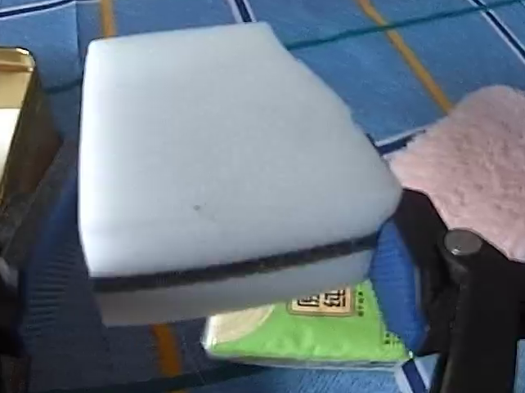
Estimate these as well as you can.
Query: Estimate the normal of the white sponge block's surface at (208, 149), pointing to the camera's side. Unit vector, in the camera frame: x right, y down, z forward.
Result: x=0.04, y=-0.71, z=-0.70
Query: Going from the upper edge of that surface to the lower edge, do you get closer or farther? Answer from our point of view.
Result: Closer.
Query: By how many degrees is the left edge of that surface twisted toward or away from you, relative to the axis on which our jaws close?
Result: Away by 1 degree.
